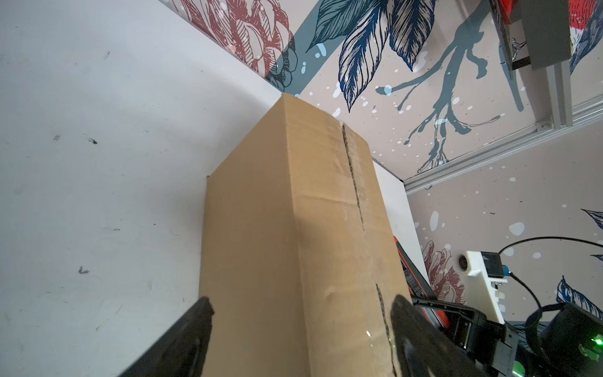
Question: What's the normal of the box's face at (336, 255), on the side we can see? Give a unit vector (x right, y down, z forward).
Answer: x=0.60, y=-0.37, z=-0.71

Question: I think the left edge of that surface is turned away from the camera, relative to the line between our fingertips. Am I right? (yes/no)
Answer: no

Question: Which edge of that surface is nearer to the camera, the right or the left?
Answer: left

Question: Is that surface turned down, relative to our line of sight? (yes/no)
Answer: no

